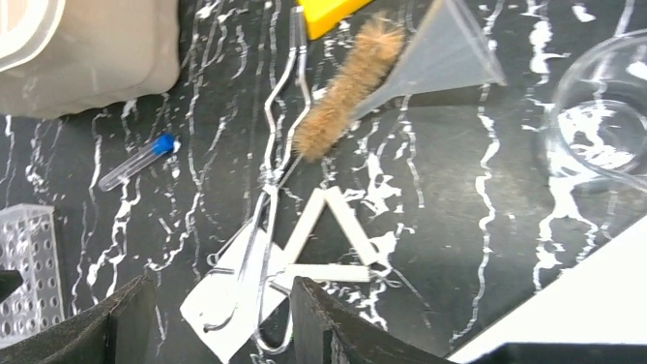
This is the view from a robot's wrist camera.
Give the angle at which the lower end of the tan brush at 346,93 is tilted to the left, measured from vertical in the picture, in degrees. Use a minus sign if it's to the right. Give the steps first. Ends: lower 301,156; upper 397,21
Result: 36
